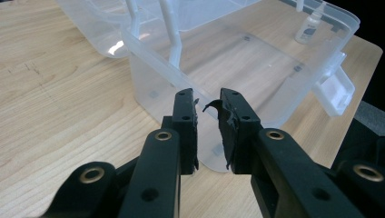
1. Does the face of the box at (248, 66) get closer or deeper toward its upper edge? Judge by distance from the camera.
deeper
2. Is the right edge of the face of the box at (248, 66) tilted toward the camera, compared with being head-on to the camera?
nope
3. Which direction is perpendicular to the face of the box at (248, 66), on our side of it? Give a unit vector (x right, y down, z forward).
[0.15, -0.62, -0.77]
